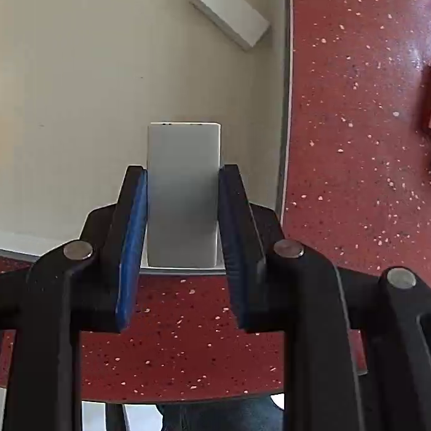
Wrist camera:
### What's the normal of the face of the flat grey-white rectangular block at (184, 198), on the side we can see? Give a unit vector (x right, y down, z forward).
x=0.09, y=0.30, z=-0.95

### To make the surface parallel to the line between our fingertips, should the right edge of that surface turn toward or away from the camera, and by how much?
Turn it 1 degree away from the camera

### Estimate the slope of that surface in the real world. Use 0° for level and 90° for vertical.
16 degrees

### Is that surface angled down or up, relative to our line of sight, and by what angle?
15 degrees down

